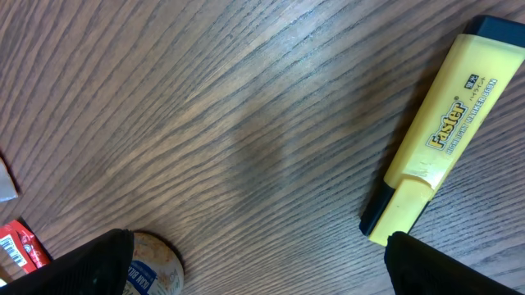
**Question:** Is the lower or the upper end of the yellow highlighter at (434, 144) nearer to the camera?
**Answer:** Upper

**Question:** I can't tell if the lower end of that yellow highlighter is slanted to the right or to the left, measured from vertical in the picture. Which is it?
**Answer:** Left

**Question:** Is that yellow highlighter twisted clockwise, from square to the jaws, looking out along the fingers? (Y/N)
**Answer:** Y

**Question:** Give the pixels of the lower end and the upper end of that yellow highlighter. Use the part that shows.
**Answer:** (376, 243) and (507, 18)

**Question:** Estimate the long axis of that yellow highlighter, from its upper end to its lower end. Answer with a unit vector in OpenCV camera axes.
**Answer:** [-0.27, 0.88, 0.38]

